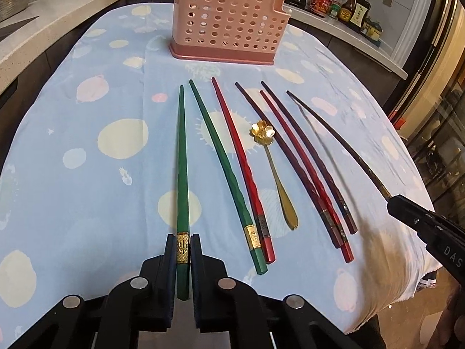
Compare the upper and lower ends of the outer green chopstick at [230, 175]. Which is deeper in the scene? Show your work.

Ends: lower [263, 273]; upper [190, 80]
Axis, upper to lower (right, down, forward): [0.32, 0.82, -0.48]
Result: Upper

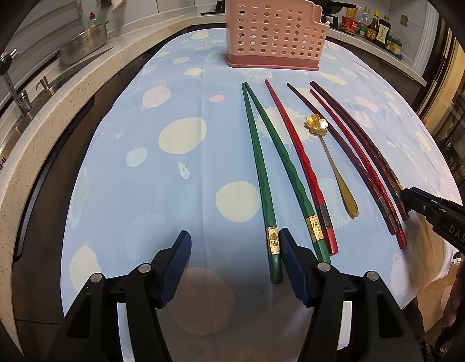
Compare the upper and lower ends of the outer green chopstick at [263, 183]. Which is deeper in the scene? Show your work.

Ends: lower [278, 283]; upper [242, 83]
Axis, upper to lower (right, down, forward): [0.07, 0.85, -0.52]
Result: Upper

